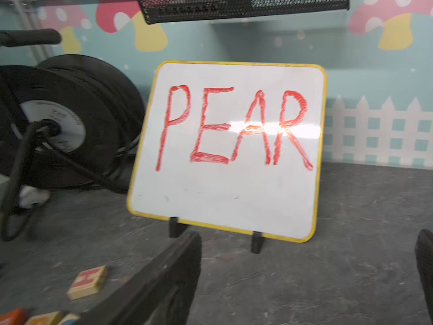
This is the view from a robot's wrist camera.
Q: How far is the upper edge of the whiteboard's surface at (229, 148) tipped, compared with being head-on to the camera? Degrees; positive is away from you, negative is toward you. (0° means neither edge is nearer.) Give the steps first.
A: Normal (right, down, forward): [-0.52, -0.05, -0.85]
Result: 6
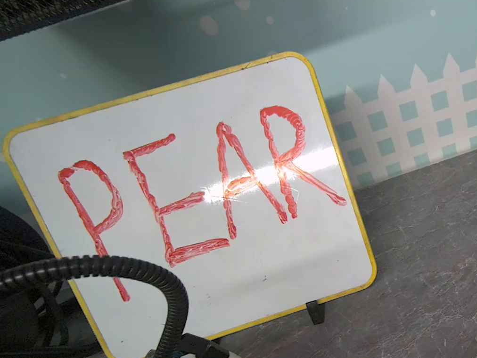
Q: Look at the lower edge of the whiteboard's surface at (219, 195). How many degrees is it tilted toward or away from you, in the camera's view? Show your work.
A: Normal (right, down, forward): [-0.44, 0.00, -0.90]
Result: 3 degrees away from me
